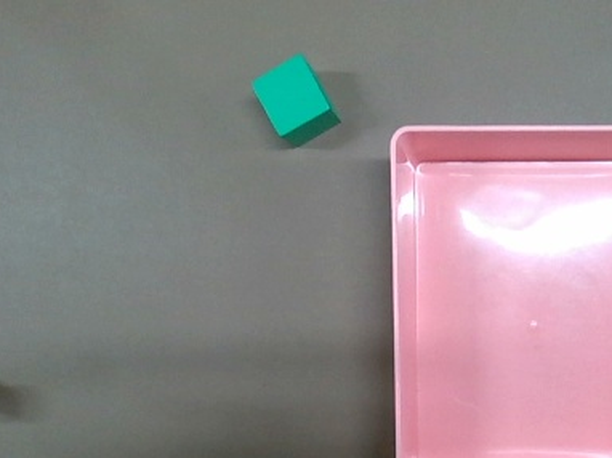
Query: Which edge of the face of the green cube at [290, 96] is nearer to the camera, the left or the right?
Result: right
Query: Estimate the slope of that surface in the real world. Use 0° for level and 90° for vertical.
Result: 1°
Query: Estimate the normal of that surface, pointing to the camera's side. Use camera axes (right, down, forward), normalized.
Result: [-0.25, -0.01, -0.97]
